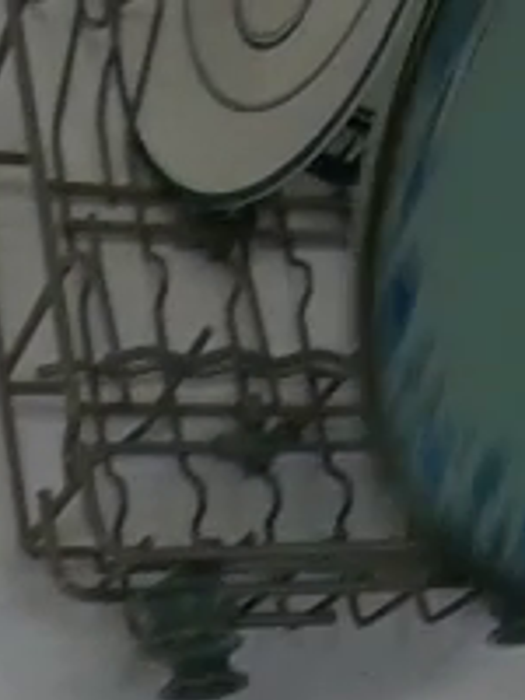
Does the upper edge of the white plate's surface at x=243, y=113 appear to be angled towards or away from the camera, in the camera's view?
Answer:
away from the camera
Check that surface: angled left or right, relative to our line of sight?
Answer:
left
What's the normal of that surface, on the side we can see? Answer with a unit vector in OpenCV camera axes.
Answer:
[-0.64, -0.34, -0.69]
